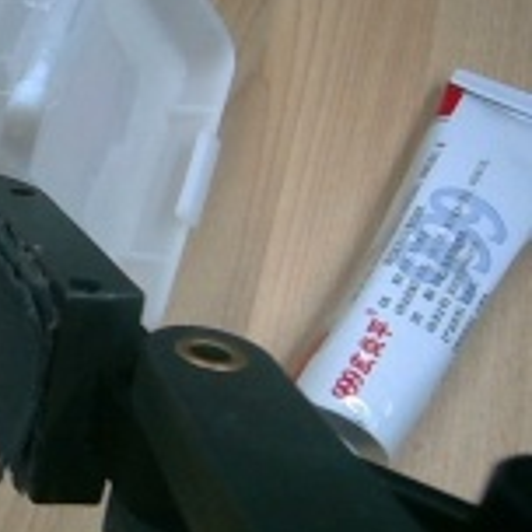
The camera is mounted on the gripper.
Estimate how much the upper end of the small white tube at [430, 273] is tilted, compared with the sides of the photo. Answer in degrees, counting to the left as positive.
-26
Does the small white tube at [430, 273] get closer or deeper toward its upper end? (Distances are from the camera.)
deeper
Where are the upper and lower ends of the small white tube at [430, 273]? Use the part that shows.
[527, 80] and [345, 446]
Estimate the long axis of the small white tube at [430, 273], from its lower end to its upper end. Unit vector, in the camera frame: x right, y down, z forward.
[0.35, -0.66, 0.67]
